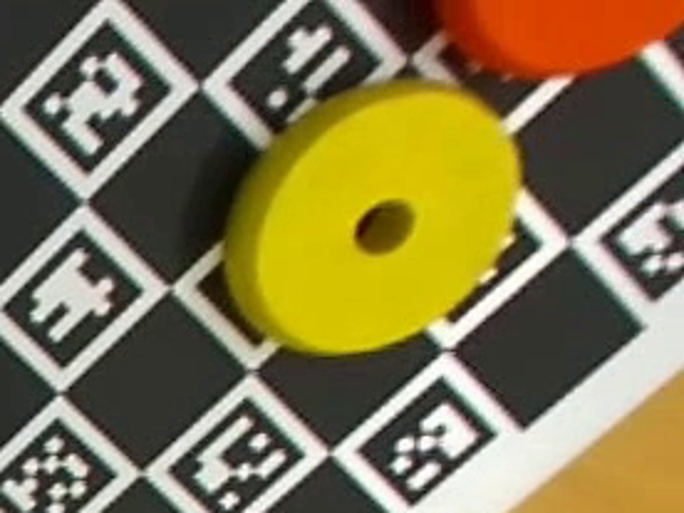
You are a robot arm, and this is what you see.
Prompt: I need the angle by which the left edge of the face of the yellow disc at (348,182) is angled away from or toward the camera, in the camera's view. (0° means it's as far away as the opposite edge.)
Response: 29 deg toward the camera

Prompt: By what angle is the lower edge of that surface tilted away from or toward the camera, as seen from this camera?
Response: 11 deg away from the camera

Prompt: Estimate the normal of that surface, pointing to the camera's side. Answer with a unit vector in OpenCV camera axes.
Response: x=0.48, y=0.19, z=-0.85

